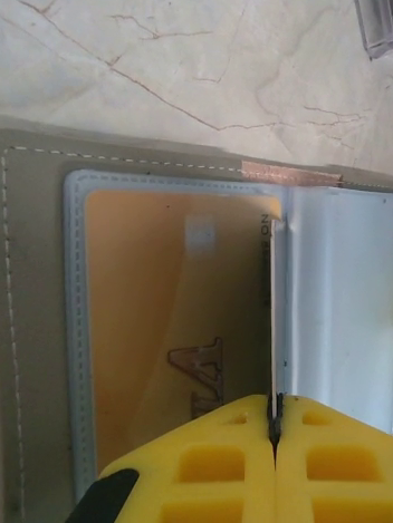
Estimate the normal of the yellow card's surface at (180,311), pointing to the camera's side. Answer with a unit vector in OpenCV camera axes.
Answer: x=0.54, y=0.04, z=-0.84
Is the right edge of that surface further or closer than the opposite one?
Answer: further
